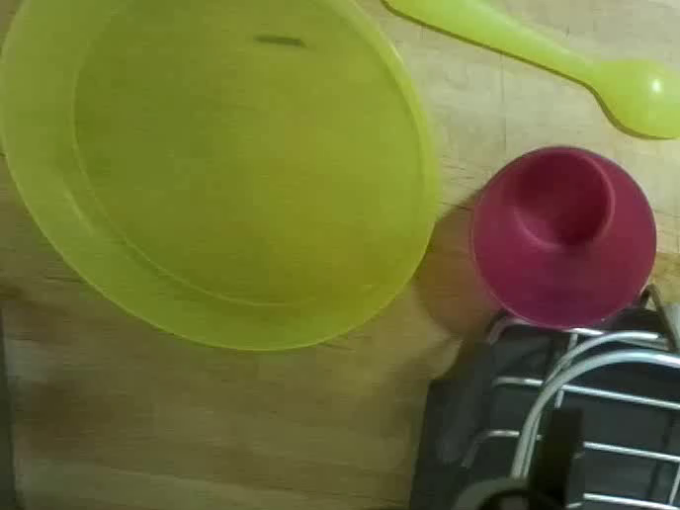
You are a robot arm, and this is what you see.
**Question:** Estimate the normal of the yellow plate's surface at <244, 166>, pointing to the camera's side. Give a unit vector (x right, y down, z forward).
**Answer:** (-0.25, 0.27, -0.93)

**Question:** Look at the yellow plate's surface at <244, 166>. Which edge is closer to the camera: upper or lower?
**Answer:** the upper edge

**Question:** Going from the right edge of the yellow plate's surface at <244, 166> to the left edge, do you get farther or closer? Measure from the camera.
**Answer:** farther

